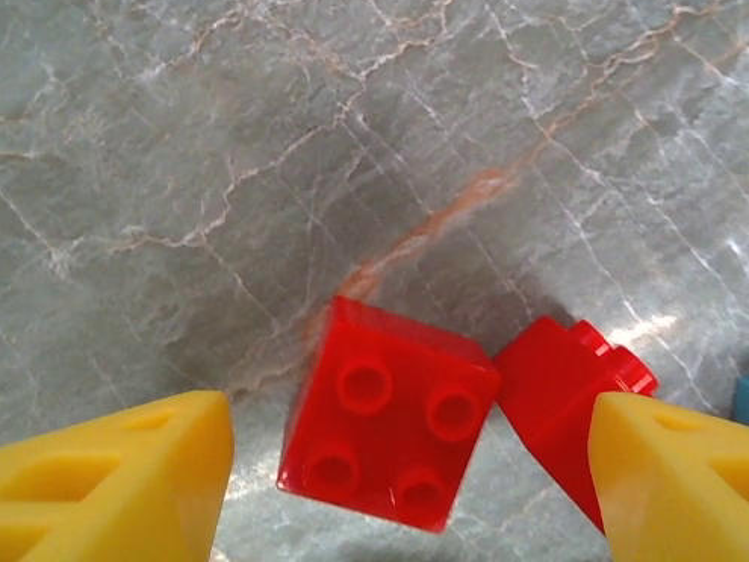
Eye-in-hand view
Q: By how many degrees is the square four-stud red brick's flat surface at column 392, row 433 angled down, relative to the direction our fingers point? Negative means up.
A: -26
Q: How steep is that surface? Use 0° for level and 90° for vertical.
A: 8°.
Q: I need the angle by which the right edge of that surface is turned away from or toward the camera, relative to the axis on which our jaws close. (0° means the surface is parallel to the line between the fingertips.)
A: Away by 2°.
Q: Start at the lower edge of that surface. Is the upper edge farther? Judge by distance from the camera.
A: No.
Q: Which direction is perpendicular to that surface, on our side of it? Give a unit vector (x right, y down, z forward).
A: (-0.03, 0.13, -0.99)
